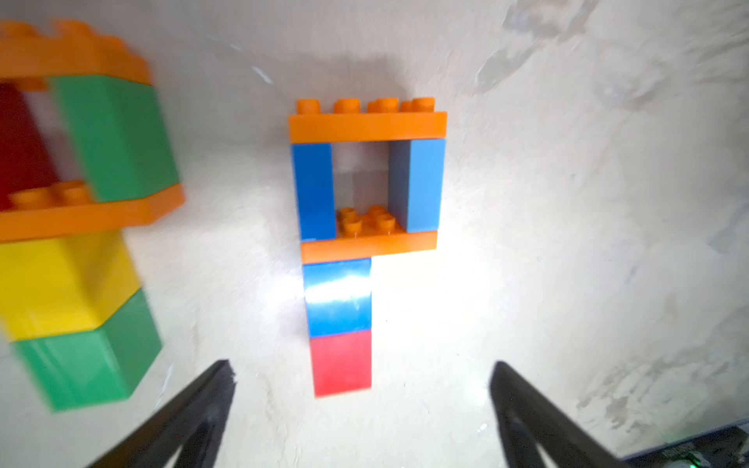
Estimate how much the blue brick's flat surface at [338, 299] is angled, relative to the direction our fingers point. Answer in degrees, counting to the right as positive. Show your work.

Normal (right, down, forward): [0.23, 0.36, -0.90]
Fingers: [-0.04, -0.47, 0.88]
Result: 11

